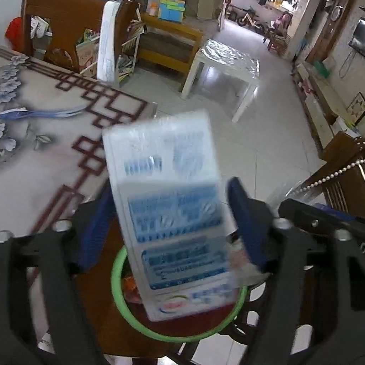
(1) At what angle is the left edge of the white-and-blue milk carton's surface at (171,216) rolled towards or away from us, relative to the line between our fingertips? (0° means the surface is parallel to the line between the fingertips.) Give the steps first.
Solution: Normal (right, down, forward): x=0.19, y=0.12, z=-0.97
Line between the fingertips: x=1.00, y=0.00, z=0.06
Result: 8 degrees towards us.
